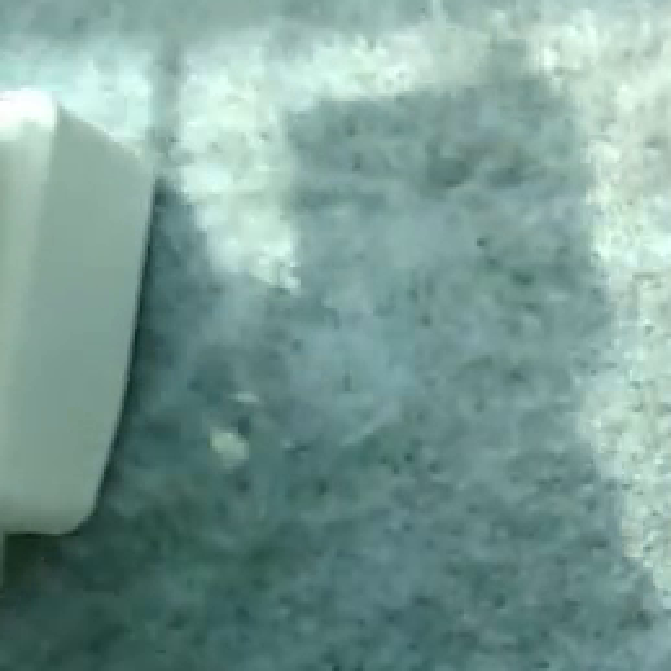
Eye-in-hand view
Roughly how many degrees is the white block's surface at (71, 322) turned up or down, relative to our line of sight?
Up by 1°.
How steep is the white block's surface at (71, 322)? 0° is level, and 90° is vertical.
76°.
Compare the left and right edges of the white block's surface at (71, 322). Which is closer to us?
The left edge.
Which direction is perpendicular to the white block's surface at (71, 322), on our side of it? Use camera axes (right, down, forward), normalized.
(0.76, -0.01, -0.65)
